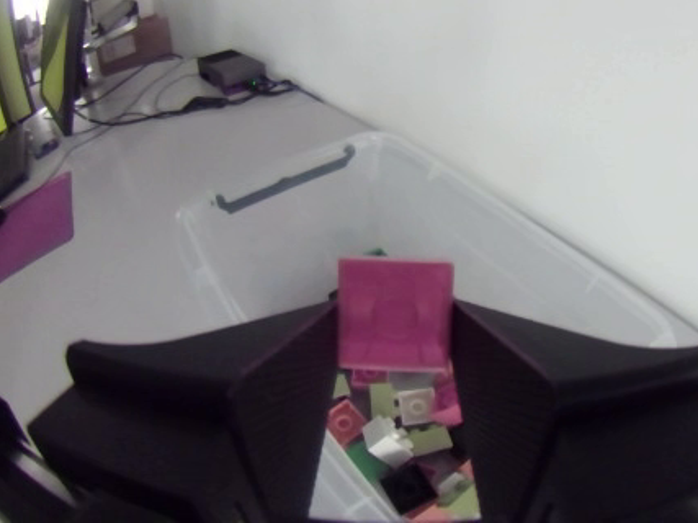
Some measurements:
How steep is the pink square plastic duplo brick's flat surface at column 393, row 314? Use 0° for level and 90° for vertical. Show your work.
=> Normal (right, down, forward): (-0.20, 0.02, -0.98)
Up: (-0.02, -0.67, -0.74)
Result: 44 degrees
